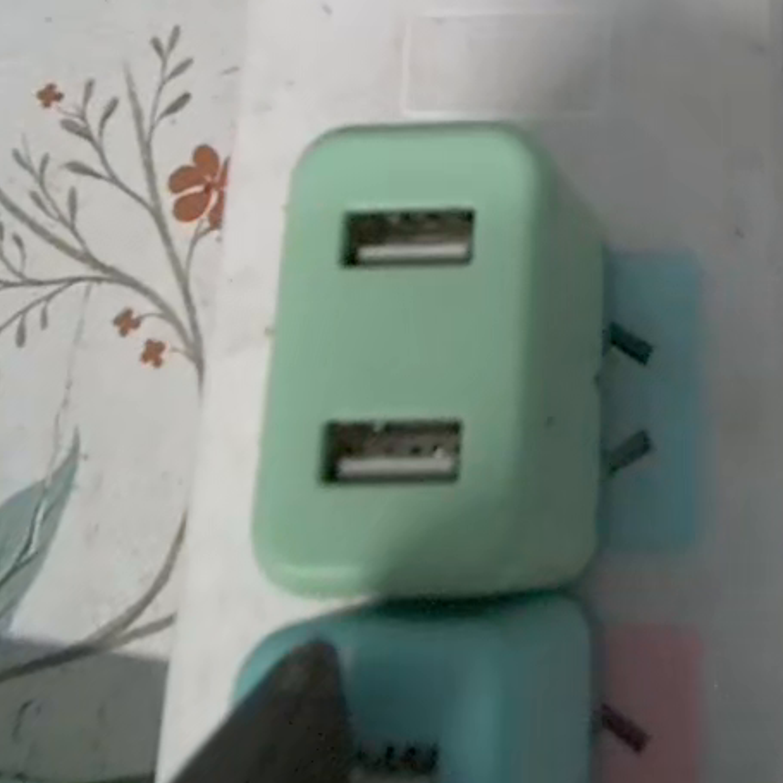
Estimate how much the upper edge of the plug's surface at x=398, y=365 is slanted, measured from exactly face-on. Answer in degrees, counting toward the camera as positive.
-5

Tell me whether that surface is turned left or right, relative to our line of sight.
Left

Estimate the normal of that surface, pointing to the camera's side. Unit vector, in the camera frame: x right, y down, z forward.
[-0.29, -0.06, -0.96]

